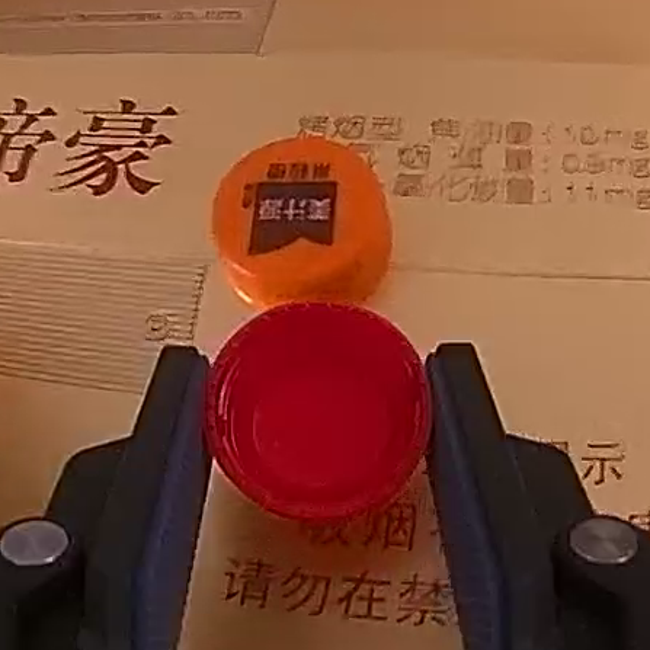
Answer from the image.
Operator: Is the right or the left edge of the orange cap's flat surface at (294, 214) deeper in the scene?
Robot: Left.
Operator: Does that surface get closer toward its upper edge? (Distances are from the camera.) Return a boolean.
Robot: False
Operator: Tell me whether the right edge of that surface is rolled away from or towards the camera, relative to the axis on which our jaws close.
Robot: Towards.
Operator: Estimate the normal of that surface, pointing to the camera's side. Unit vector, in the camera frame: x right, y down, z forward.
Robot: x=-0.13, y=-0.40, z=-0.91
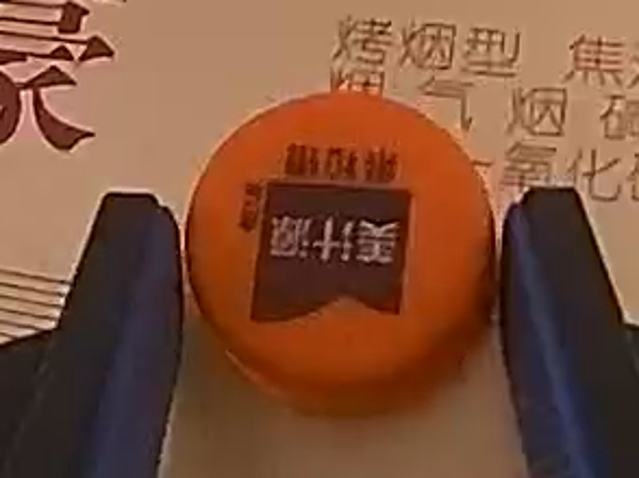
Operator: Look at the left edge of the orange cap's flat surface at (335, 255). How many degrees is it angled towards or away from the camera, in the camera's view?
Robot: Away by 7 degrees.
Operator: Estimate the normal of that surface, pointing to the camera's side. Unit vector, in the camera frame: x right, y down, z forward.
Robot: x=-0.13, y=-0.25, z=-0.96
